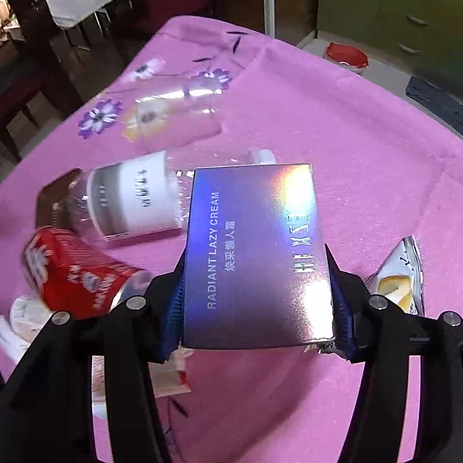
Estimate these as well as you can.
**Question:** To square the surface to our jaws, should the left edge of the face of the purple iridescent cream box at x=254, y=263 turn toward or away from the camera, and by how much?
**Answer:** 0 degrees

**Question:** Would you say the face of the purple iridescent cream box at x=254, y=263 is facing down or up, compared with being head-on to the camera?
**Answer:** up

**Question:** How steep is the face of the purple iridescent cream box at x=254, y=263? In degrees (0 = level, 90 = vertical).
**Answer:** 8 degrees

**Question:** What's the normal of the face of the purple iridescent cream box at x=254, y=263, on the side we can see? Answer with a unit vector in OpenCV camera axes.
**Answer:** (-0.06, -0.44, -0.89)

